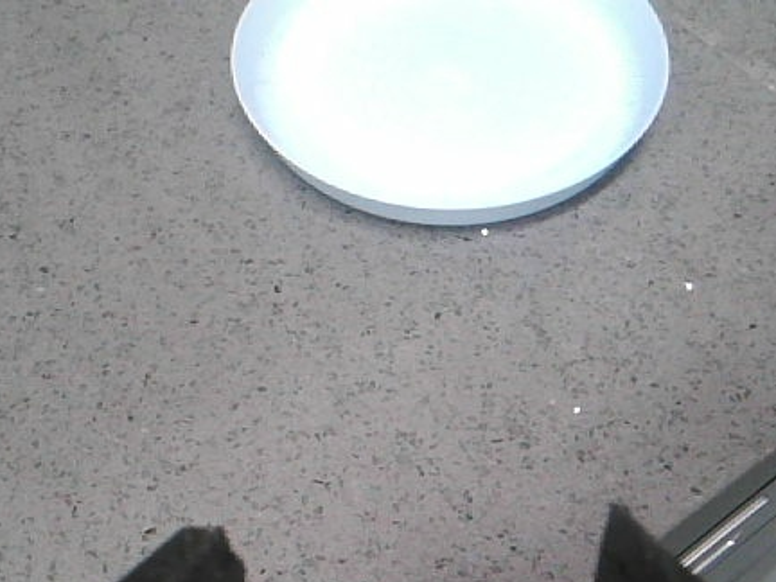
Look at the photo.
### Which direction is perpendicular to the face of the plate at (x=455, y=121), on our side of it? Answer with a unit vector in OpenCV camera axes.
[-0.03, -0.62, -0.79]

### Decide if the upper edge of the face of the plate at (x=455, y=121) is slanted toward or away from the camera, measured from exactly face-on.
away from the camera

